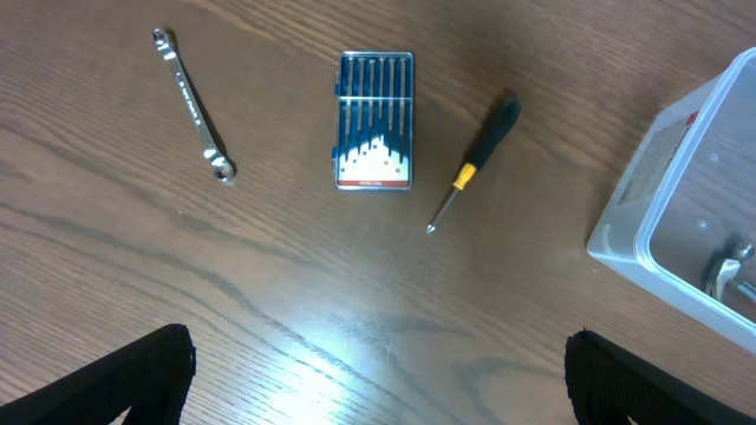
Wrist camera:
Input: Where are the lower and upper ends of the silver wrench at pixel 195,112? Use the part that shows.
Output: 227,184 and 159,28
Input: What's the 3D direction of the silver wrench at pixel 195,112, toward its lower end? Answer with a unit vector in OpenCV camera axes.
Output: (0.44, 0.89, -0.12)
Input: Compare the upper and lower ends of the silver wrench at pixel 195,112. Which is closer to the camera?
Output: the lower end
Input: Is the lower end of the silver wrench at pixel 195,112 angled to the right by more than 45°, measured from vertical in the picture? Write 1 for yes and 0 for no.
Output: 0
